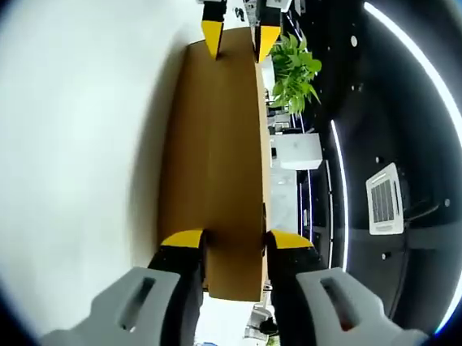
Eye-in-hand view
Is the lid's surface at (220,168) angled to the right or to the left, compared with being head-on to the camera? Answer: left
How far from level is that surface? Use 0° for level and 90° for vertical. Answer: 89°
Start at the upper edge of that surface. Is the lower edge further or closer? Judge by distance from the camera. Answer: closer
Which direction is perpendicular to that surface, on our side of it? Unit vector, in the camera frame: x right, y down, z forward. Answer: (-0.30, -0.23, -0.93)
